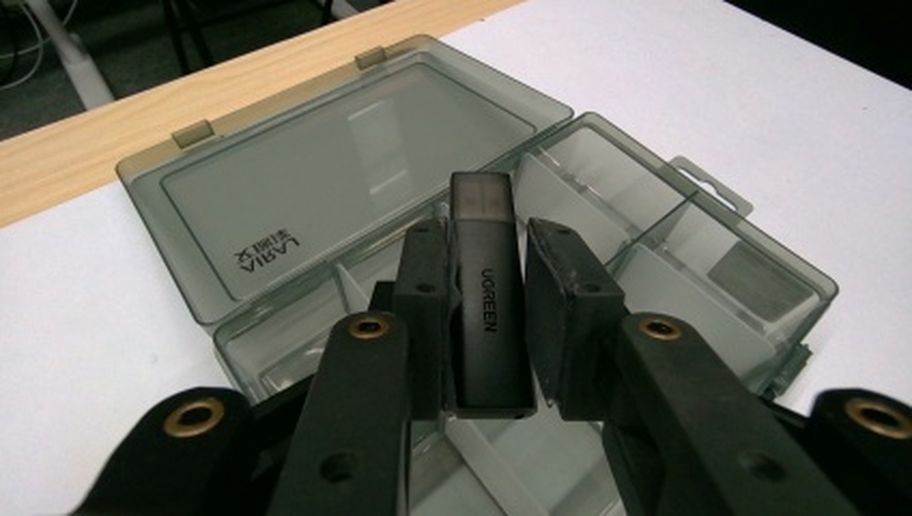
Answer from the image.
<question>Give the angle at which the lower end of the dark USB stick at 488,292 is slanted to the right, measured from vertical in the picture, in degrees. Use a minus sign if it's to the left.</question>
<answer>2</answer>
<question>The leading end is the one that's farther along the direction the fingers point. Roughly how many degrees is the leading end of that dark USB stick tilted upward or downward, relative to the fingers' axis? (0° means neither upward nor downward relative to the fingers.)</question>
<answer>39° up</answer>
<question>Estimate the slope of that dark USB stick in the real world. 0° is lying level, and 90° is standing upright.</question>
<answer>1°</answer>
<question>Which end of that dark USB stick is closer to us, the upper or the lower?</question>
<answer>Lower</answer>
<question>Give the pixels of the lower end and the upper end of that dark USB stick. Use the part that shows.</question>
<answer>493,418 and 484,171</answer>
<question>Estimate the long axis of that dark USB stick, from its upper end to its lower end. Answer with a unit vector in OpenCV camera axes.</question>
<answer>(-0.01, 0.83, -0.55)</answer>
